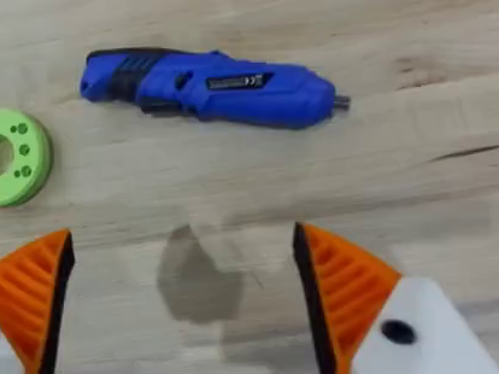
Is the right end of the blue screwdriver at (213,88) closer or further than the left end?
Closer.
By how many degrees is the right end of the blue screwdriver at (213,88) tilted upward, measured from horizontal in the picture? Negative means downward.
-7
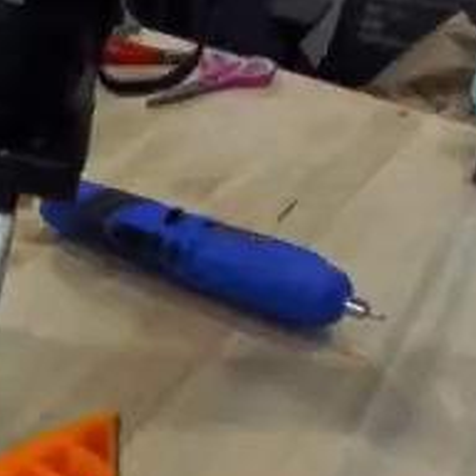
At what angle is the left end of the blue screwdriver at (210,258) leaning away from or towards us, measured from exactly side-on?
19 degrees away.
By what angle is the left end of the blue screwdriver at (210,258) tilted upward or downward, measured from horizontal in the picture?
20 degrees up.
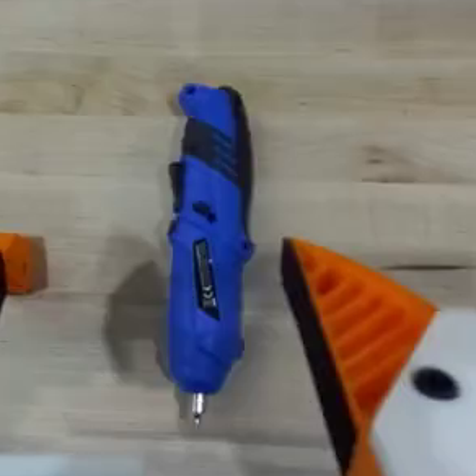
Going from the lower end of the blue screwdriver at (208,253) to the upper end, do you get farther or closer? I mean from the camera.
Farther.
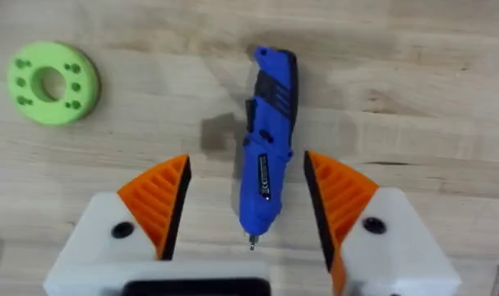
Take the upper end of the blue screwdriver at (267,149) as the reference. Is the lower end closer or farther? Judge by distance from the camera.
Farther.
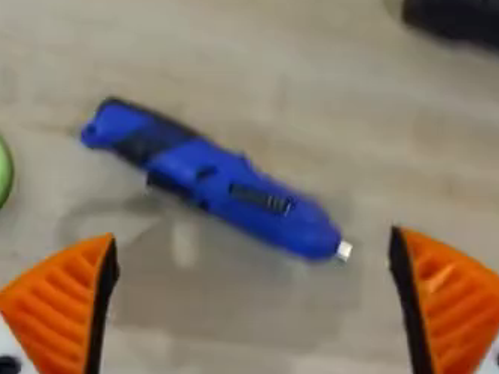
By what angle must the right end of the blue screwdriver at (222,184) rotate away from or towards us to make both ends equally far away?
Turn it 1 degree towards us.
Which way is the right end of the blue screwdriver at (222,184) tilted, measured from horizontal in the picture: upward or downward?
Down.
